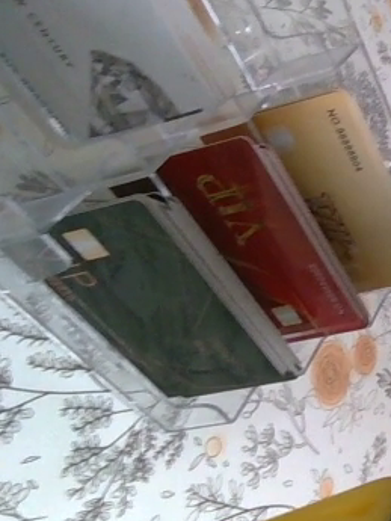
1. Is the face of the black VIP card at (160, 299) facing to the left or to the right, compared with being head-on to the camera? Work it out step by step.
Normal (right, down, forward): [-0.30, 0.62, -0.72]
Result: Left.
